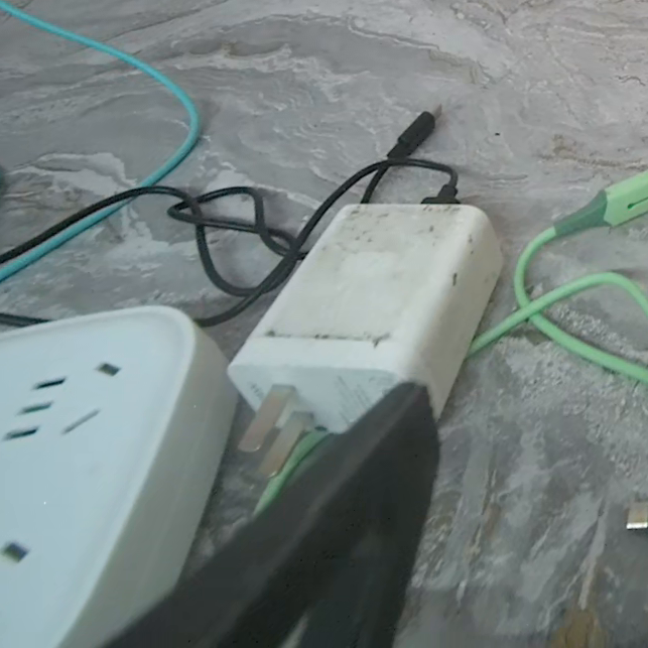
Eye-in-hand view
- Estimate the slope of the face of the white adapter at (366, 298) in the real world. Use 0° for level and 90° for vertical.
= 4°
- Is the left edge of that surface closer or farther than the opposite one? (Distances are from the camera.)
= farther
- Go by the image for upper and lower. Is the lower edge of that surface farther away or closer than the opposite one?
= closer
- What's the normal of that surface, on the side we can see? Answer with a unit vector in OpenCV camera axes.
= [-0.40, -0.62, -0.68]
